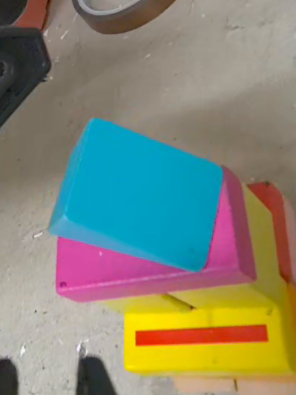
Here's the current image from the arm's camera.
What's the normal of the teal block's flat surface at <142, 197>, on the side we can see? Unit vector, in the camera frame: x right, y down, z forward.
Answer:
x=0.34, y=-0.12, z=-0.93
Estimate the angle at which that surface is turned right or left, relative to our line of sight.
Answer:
19 deg right
